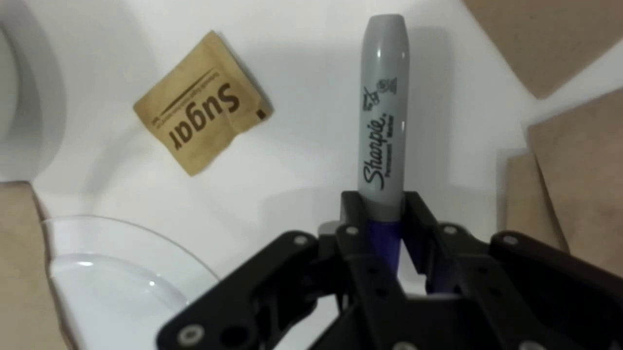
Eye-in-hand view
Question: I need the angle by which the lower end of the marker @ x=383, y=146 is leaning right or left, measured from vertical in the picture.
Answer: 1 deg left.

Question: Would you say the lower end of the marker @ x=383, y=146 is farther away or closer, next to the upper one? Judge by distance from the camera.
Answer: Farther away.

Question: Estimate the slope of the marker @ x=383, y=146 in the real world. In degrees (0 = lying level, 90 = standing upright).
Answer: 8 deg.

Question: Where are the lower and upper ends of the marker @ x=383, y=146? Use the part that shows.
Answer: x=380, y=270 and x=386, y=14

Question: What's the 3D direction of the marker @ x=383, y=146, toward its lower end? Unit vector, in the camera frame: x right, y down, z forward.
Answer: [0.02, 0.98, 0.21]

